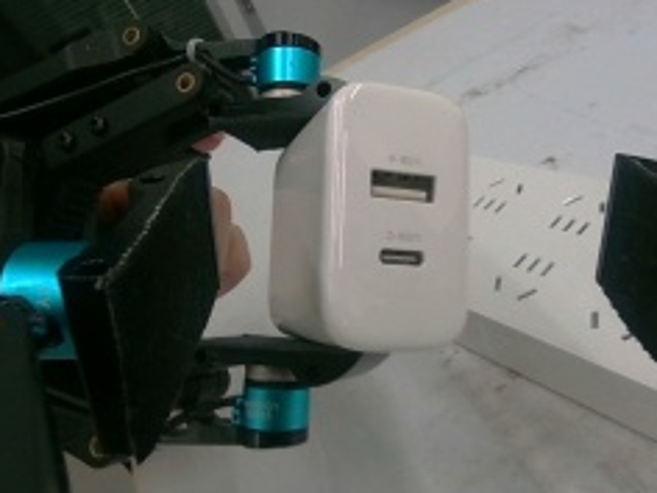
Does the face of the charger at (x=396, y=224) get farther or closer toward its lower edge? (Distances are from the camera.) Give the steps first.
Normal (right, down, forward): (0.23, -0.10, -0.97)
Result: closer
